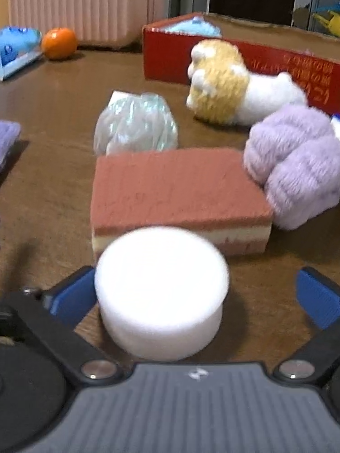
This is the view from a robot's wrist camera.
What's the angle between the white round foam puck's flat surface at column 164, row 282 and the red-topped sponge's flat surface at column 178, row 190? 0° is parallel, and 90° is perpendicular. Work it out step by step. Normal (right, down, forward): (0.06, -0.68, -0.73)
Other normal: (0.01, -0.72, -0.69)
Result: 4 degrees
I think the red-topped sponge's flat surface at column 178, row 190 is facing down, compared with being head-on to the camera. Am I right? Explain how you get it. Normal (right, down, forward): (0.01, -0.72, -0.69)
Result: no
